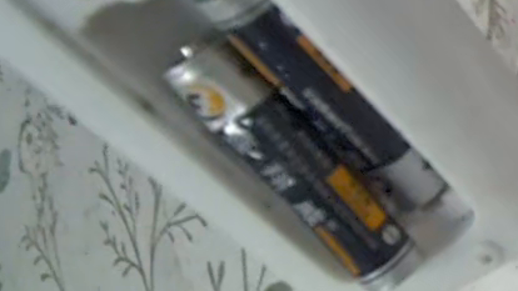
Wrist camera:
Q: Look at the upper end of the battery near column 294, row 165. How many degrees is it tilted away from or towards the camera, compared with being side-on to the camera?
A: towards by 23°
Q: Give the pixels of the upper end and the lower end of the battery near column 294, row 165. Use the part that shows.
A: column 180, row 50 and column 396, row 267
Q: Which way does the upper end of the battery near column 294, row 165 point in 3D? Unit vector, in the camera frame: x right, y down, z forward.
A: (-0.62, -0.71, -0.35)
